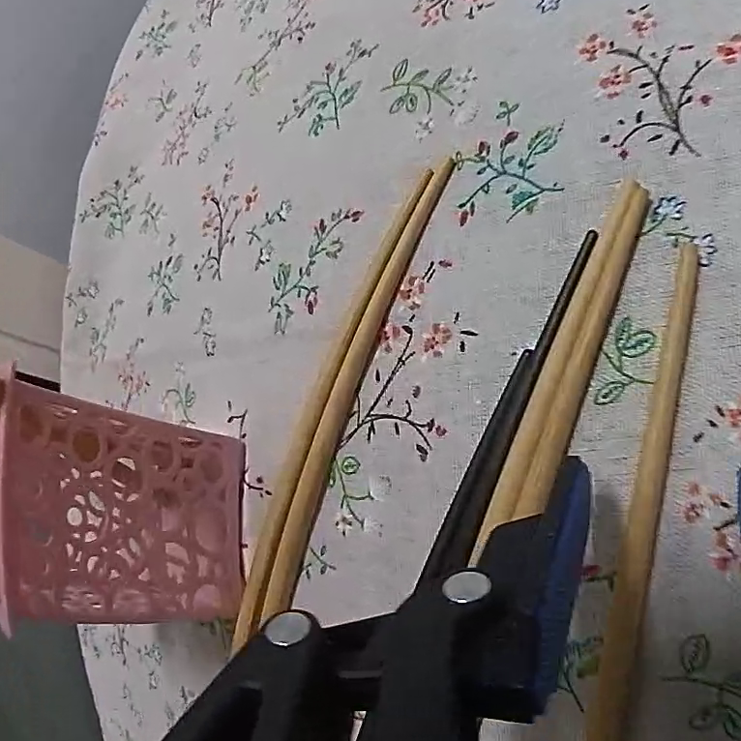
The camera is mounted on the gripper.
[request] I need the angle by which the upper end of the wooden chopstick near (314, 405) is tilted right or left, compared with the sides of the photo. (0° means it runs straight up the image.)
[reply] 22 deg right
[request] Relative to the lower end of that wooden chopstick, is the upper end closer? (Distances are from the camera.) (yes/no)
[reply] yes
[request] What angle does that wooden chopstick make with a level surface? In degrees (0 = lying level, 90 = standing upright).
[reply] 1 deg
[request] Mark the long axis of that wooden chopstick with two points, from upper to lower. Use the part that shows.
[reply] (429, 170) and (238, 652)
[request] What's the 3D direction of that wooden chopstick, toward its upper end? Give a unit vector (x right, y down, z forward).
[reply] x=0.42, y=-0.90, z=-0.14
